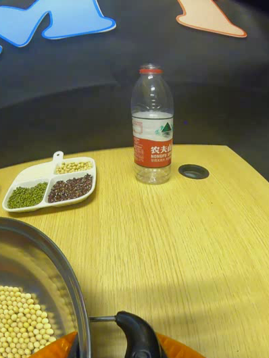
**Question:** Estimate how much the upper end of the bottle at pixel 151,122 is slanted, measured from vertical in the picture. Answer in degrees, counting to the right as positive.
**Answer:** -3

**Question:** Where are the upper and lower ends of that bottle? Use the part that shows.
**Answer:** 146,63 and 153,183

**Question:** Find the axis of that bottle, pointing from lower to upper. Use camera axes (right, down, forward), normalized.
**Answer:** (-0.04, -0.92, -0.38)

